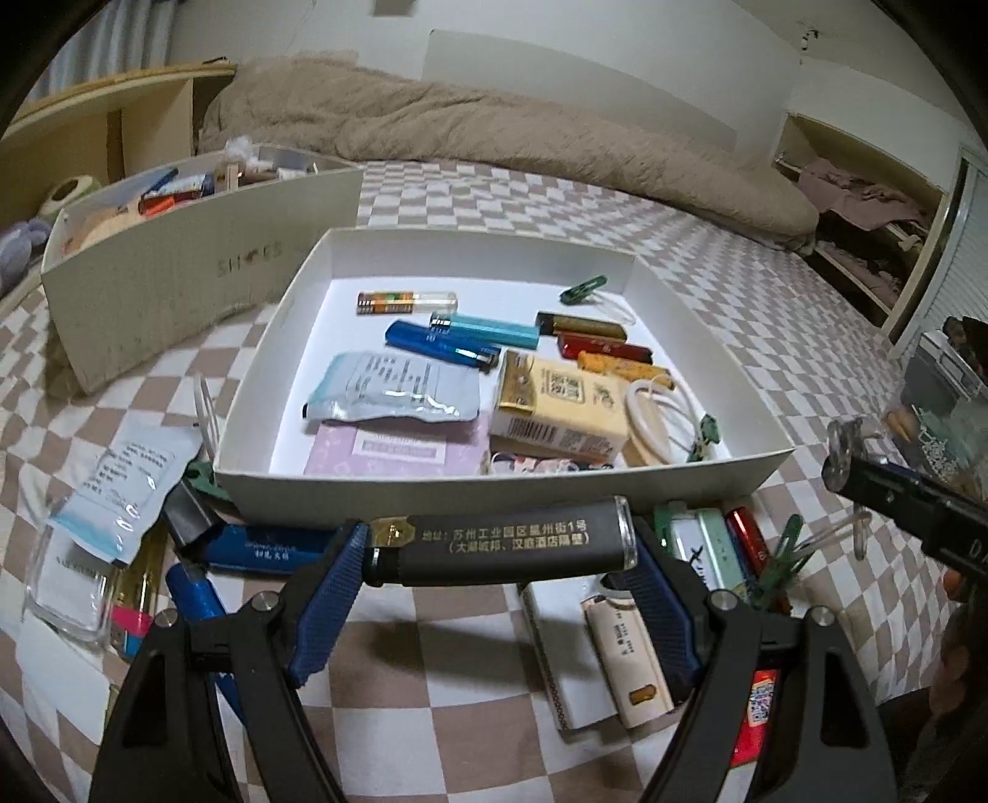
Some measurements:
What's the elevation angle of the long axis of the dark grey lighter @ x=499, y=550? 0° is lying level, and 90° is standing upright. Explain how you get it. Ends: right x=634, y=526; left x=362, y=562
Axis, left to right (right, down, forward): x=0.99, y=-0.15, z=-0.03
Up: x=0.16, y=-0.71, z=-0.69
Result: 17°
